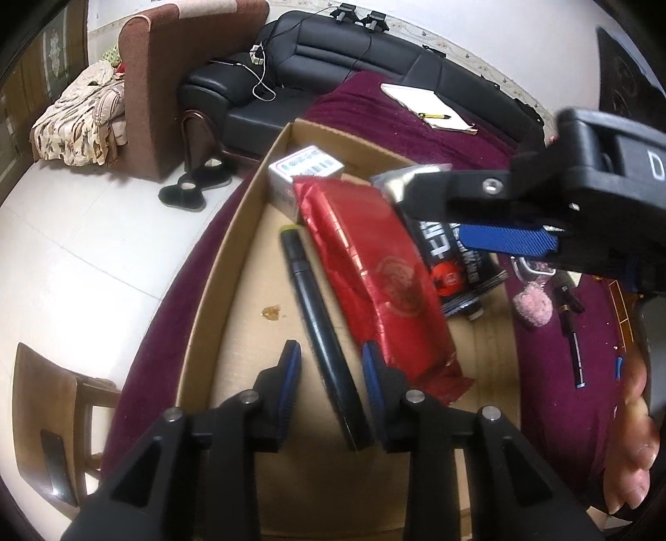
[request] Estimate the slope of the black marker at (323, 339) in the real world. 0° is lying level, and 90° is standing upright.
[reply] 3°
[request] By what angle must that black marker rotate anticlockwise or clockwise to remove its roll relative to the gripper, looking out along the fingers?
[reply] Turn it clockwise by 23°
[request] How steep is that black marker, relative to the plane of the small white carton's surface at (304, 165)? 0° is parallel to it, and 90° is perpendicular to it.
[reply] 4°
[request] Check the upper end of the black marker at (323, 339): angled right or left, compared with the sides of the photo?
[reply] Left
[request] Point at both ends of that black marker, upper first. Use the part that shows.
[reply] (287, 226) and (362, 449)
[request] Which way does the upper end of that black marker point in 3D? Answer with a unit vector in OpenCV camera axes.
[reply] [-0.32, -0.88, 0.34]
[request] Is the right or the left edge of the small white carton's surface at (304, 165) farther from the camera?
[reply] The right edge
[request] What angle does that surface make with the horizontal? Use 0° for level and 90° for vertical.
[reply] 5°
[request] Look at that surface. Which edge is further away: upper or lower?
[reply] The upper edge
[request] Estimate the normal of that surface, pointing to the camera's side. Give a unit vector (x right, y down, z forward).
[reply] [0.24, -0.49, -0.84]
